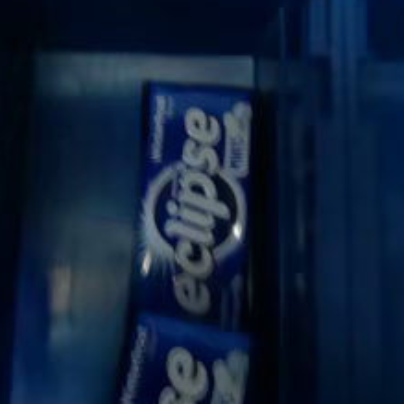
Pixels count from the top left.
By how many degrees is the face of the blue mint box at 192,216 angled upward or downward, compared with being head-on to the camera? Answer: 6° up
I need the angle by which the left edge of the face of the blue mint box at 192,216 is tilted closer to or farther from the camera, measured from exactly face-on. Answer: 3° farther
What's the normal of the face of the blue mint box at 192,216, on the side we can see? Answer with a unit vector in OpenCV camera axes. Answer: x=-0.03, y=-0.12, z=-0.99
